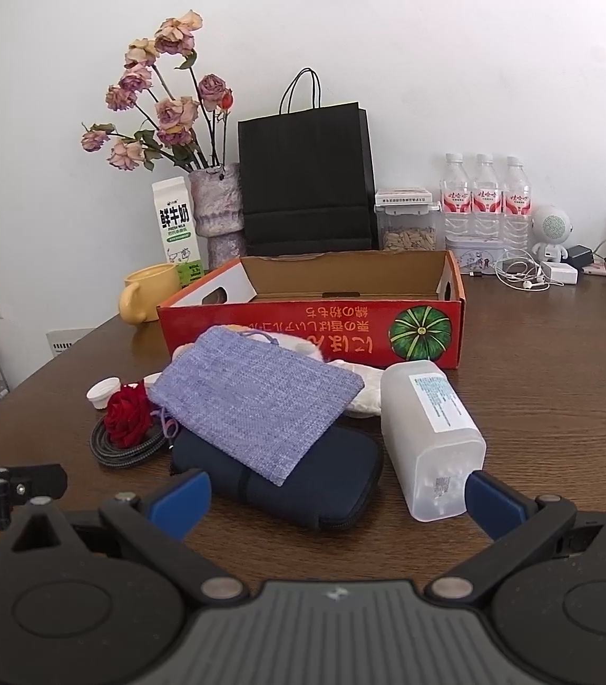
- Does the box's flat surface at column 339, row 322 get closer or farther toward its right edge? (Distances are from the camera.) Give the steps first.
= Normal (right, down, forward): x=-0.27, y=0.46, z=-0.84
Result: Closer.
